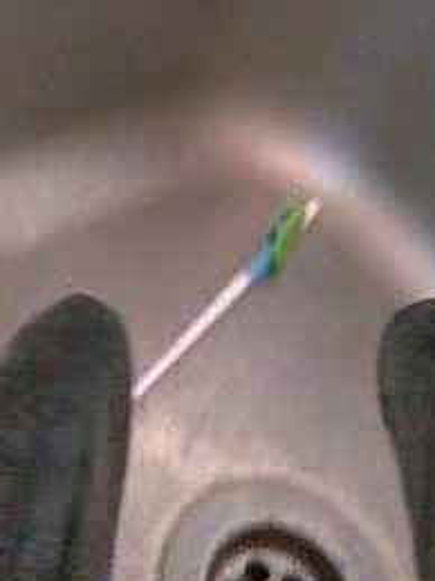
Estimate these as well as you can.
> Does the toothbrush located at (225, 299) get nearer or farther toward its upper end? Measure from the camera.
Farther
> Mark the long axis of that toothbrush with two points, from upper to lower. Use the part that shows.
(318, 199) and (133, 398)
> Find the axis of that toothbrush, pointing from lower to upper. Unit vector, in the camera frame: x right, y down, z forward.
(0.57, -0.60, 0.57)
